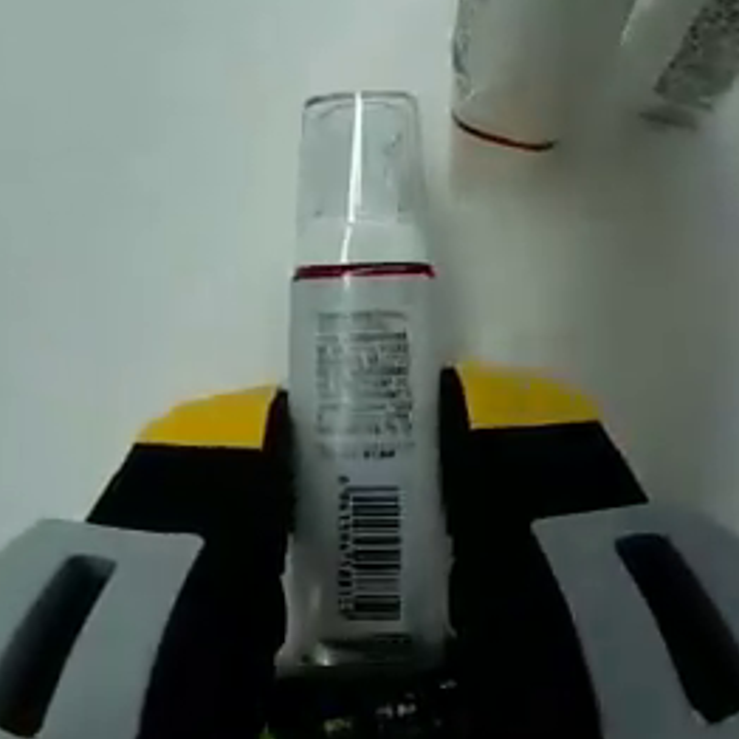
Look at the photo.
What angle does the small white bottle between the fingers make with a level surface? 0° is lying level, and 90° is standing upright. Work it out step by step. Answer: Ends: lower 383,663; upper 349,93
Axis, upper to lower (right, down, forward): [0.06, 0.99, -0.15]
Up: [-0.04, -0.10, -0.99]
Result: 2 deg.
